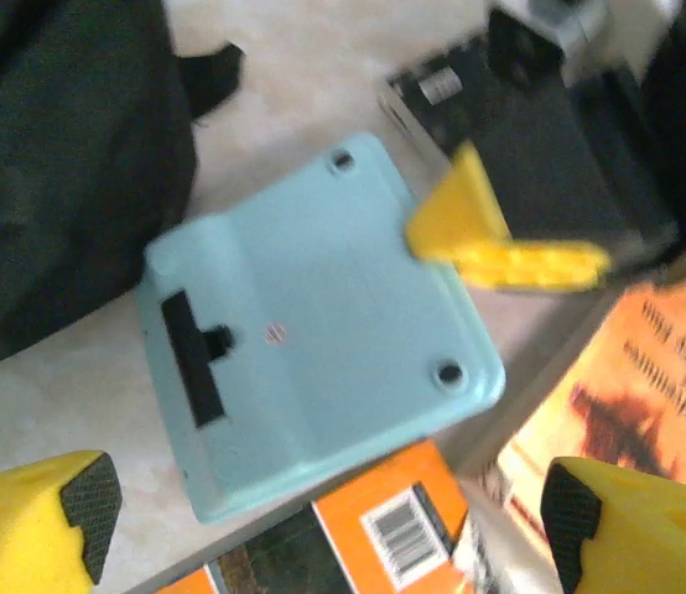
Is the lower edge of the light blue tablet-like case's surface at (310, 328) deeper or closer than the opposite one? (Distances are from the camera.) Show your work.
Normal (right, down, forward): [-0.20, -0.29, -0.94]
Result: Closer
